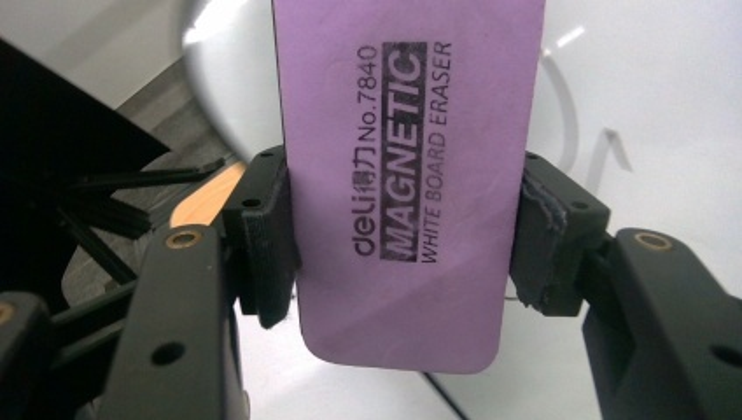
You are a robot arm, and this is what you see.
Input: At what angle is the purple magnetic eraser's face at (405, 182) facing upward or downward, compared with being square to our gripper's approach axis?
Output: Down by 1°.
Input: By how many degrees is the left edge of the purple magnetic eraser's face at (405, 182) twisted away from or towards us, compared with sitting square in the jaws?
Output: Away by 6°.
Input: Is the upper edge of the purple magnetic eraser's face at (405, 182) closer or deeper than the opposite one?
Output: Closer.
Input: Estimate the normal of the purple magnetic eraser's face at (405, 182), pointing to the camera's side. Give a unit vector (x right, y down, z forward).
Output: x=-0.11, y=0.31, z=-0.94
